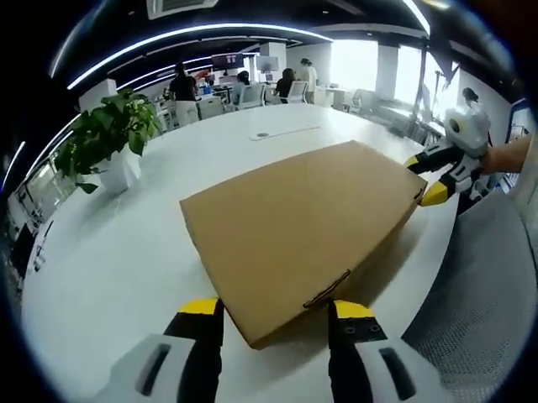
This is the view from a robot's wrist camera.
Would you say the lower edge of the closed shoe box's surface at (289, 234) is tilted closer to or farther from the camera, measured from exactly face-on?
Closer.
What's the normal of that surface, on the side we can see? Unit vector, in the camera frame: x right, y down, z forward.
x=-0.05, y=-0.75, z=-0.66
